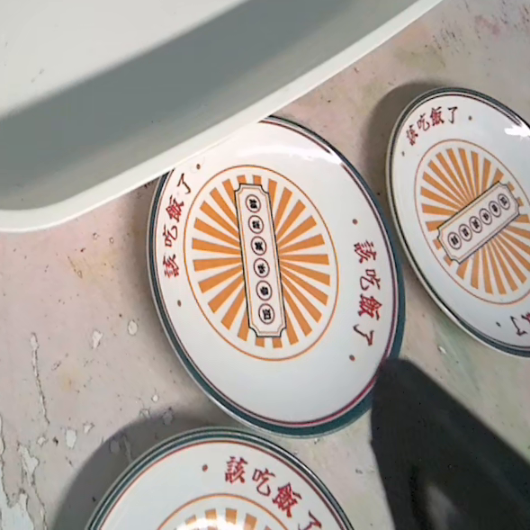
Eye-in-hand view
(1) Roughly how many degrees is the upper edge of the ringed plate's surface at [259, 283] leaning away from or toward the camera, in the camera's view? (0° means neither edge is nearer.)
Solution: Away from the camera by 6°
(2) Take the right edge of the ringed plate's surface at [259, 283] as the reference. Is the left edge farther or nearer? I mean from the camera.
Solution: Nearer
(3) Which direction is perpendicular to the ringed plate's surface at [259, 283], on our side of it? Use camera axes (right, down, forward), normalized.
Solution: x=0.54, y=-0.11, z=-0.83
